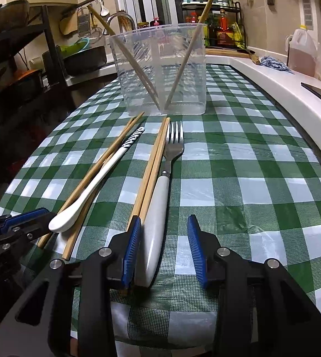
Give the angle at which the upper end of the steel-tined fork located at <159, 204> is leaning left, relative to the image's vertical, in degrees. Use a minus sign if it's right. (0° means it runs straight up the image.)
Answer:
-13
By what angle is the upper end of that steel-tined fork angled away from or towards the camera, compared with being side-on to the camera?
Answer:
away by 48°
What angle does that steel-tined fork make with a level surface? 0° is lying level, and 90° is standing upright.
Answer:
3°
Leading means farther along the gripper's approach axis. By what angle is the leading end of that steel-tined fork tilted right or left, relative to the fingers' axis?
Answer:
right by 11°
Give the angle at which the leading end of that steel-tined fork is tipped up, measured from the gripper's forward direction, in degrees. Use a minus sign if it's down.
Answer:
31
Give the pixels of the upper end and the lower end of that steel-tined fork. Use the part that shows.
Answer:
<178, 121> and <141, 285>
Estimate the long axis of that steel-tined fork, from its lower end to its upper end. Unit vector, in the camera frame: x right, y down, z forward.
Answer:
(0.17, -0.70, 0.70)
